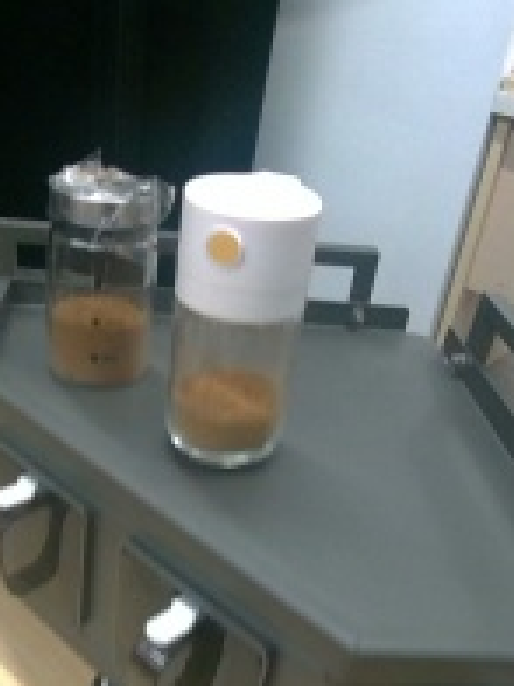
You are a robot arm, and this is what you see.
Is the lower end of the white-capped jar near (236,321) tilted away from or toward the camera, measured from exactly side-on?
away
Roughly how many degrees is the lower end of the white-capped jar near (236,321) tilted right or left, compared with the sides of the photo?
left by 8 degrees
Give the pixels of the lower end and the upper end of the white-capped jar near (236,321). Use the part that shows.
(215,464) and (257,171)
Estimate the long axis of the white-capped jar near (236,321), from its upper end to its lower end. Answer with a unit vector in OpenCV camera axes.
(-0.14, 0.89, 0.43)
